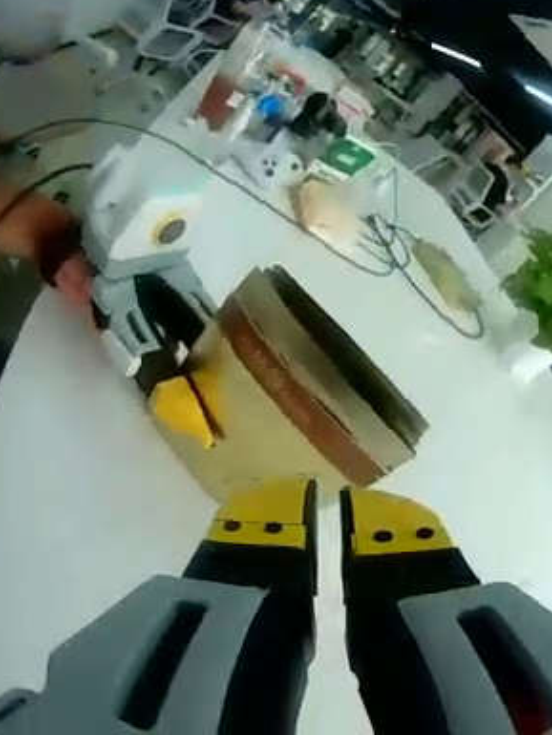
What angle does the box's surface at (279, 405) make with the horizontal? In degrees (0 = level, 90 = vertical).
90°
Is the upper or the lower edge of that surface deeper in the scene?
lower
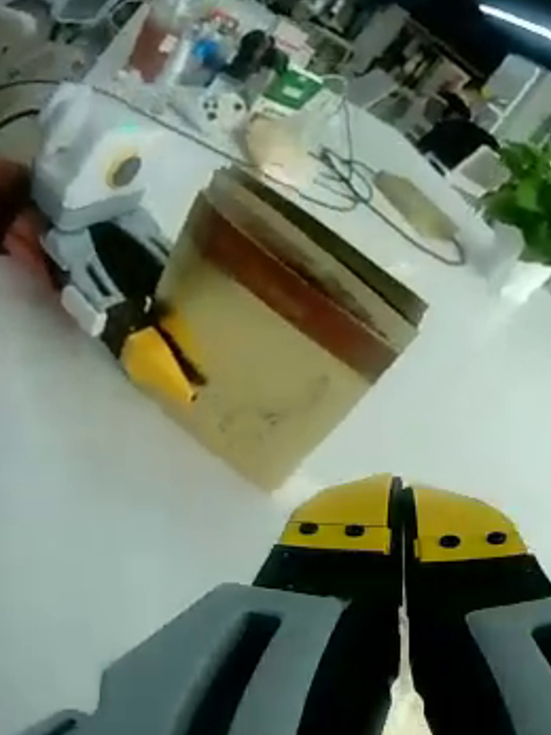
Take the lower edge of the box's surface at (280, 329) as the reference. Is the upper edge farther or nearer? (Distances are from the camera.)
nearer
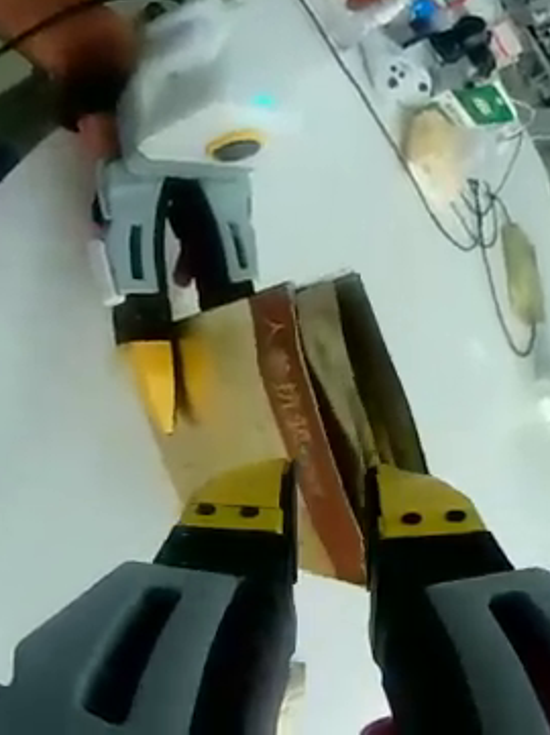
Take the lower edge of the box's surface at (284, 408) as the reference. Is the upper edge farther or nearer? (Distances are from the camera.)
nearer
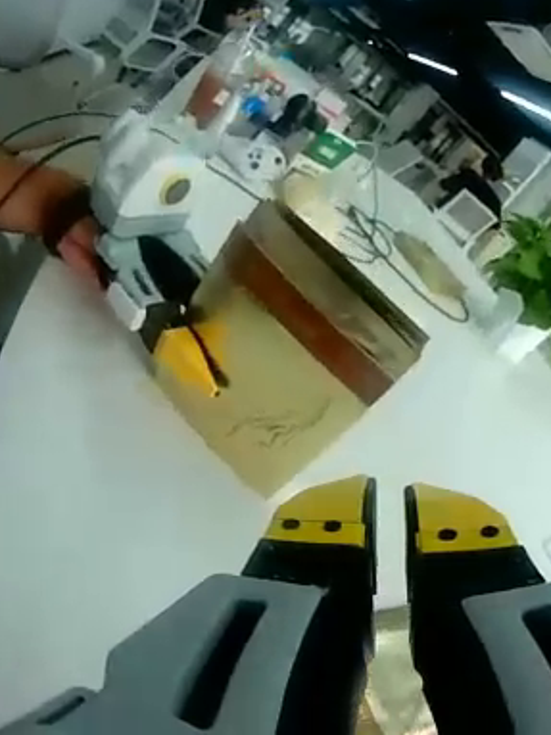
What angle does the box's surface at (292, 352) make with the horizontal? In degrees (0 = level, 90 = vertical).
90°
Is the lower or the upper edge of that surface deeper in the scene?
lower
